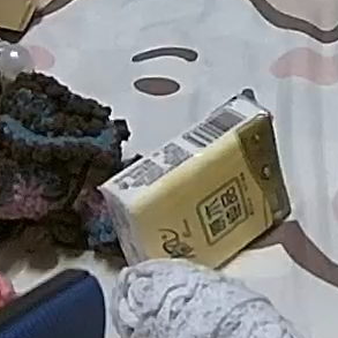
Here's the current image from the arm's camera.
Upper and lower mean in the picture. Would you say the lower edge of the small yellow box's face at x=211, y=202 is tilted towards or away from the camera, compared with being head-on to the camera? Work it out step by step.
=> Normal (right, down, forward): (0.56, 0.31, -0.77)
Result: Away
